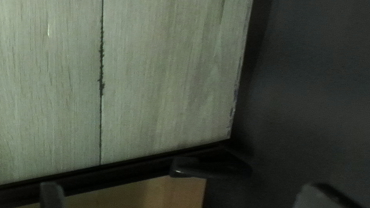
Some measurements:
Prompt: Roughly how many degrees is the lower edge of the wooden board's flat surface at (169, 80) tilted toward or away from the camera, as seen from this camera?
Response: Away by 17°.

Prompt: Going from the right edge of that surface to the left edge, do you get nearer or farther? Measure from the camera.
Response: Nearer.

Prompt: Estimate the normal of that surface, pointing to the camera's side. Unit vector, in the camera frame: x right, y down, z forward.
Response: x=0.56, y=0.29, z=-0.77

